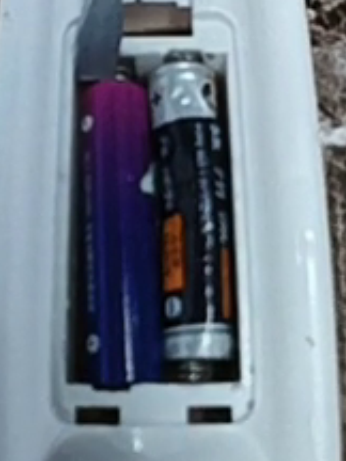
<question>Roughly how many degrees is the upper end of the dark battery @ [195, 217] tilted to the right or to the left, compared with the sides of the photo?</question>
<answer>left by 3 deg</answer>
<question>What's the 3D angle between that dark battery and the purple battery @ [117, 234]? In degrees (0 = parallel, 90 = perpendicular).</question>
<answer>1 deg</answer>
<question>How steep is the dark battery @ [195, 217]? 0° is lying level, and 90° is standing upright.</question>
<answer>8 deg</answer>
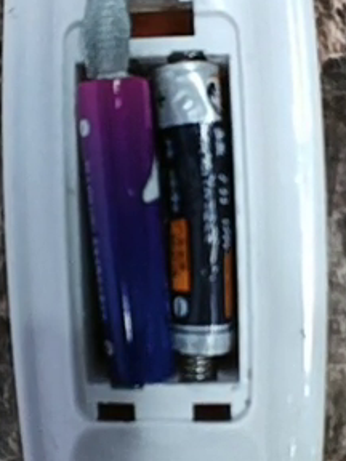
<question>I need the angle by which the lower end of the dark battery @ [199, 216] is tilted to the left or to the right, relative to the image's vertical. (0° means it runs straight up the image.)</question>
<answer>right by 2 deg</answer>
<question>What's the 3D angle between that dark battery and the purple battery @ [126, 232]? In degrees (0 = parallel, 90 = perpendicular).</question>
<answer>3 deg</answer>
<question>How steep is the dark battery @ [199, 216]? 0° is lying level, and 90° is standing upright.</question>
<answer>2 deg</answer>
